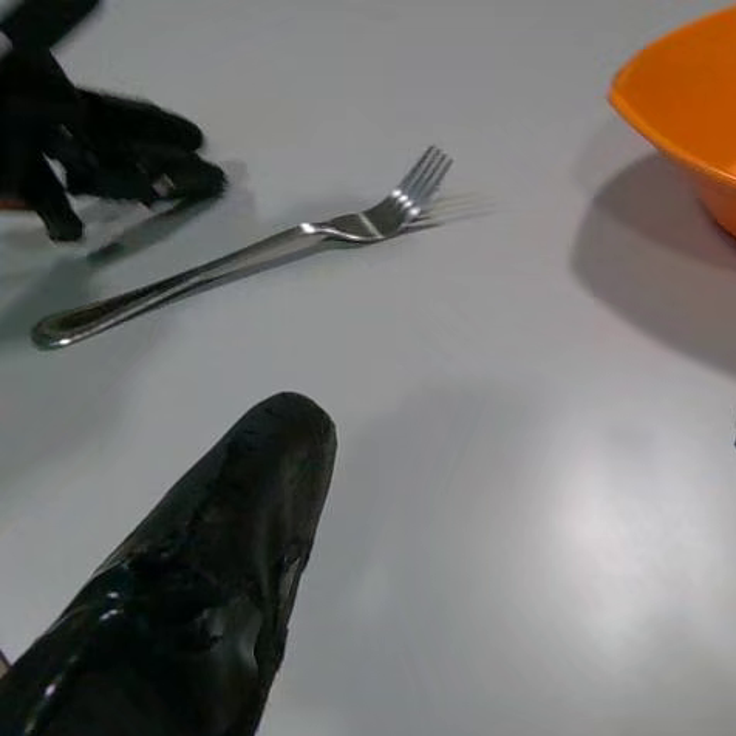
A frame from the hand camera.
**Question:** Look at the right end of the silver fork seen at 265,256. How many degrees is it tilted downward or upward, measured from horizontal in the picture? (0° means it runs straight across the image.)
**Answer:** Up by 19 degrees.

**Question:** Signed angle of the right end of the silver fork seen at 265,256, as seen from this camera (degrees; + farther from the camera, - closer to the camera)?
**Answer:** 5

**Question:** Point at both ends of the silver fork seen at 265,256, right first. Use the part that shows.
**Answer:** 462,188 and 31,337

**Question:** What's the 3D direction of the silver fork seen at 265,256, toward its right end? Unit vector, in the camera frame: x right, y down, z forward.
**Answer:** x=0.91, y=-0.40, z=0.15

